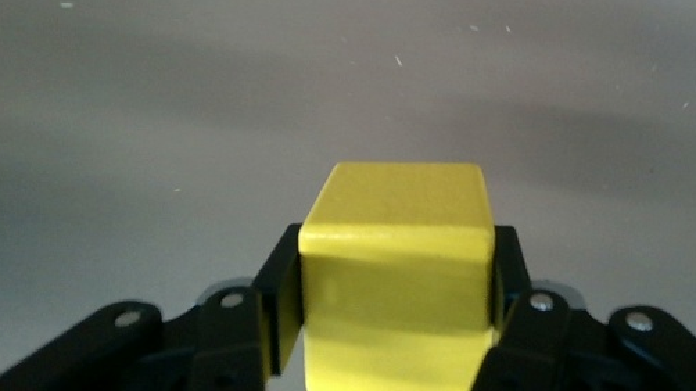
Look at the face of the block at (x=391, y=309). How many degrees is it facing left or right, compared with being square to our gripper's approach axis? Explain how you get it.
Normal (right, down, forward): x=-0.14, y=0.39, z=-0.91
Fingers: x=0.15, y=-0.35, z=0.92
Result: 0°.

